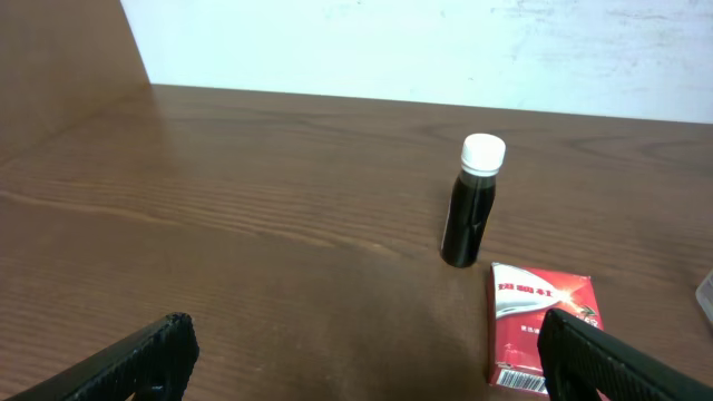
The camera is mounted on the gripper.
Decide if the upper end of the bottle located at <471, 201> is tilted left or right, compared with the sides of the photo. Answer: Right
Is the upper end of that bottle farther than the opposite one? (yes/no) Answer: No
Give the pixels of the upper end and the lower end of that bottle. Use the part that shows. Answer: <488, 134> and <454, 266>
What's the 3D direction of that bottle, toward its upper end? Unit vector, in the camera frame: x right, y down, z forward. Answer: x=0.01, y=-0.79, z=-0.61
